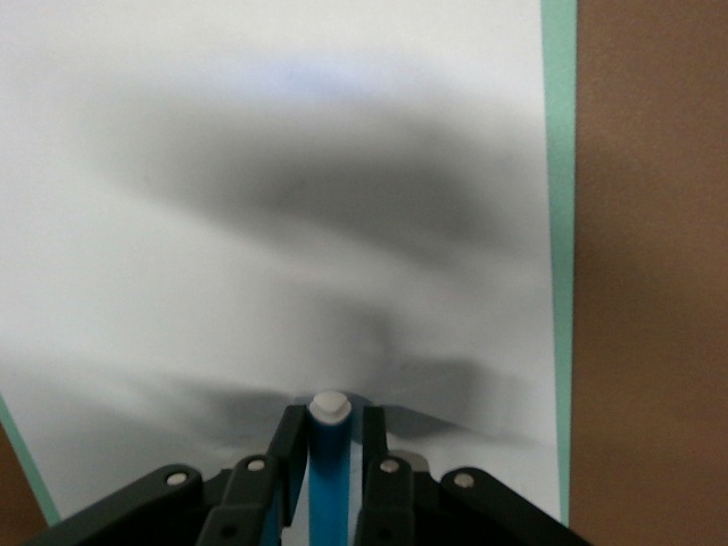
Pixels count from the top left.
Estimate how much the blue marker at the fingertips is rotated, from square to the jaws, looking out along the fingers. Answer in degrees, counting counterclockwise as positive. -4
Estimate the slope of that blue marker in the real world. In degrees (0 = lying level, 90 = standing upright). 6°
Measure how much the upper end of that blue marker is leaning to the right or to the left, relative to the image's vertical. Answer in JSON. {"direction": "right", "degrees": 3}
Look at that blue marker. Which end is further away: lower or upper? The lower end
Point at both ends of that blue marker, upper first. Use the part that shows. column 333, row 391 and column 326, row 545
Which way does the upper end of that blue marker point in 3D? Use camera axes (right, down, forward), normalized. x=0.06, y=-0.97, z=-0.22
